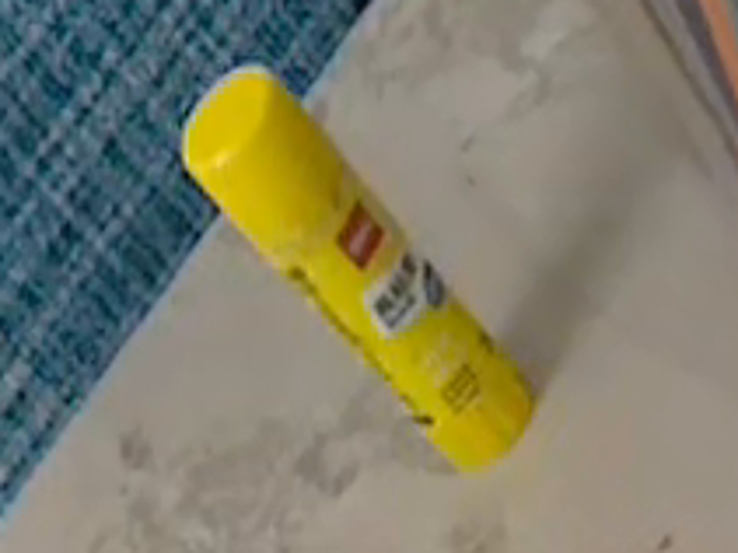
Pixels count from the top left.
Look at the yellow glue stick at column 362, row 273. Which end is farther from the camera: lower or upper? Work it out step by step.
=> Ends: upper column 204, row 96; lower column 513, row 442
Axis, lower to upper (right, down, forward): (-0.61, -0.60, -0.52)
Result: lower
